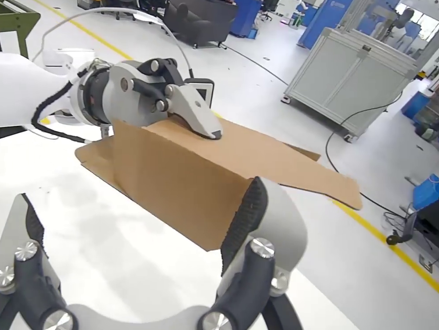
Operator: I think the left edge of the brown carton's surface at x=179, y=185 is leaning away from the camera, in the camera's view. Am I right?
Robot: yes
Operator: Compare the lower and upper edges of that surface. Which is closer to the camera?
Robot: the upper edge
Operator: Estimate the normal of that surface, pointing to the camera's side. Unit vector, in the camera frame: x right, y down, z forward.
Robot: (-0.37, 0.35, -0.86)
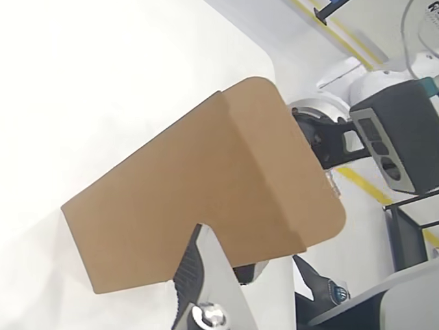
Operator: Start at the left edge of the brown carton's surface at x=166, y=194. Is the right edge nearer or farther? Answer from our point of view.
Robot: nearer
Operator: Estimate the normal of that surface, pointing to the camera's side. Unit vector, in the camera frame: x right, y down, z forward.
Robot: (-0.42, 0.16, -0.89)
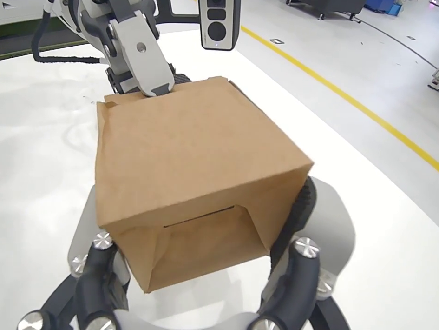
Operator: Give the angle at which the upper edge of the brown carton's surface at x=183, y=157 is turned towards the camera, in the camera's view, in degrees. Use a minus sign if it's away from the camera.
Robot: -47
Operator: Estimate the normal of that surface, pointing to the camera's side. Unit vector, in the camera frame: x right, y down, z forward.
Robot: (0.00, -0.70, -0.72)
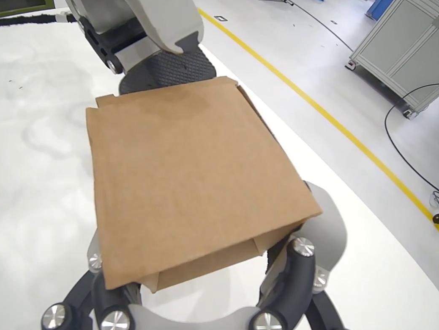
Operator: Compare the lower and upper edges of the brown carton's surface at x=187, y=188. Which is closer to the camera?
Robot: the lower edge
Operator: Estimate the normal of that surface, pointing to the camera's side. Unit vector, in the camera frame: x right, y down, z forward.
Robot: (0.13, -0.57, -0.81)
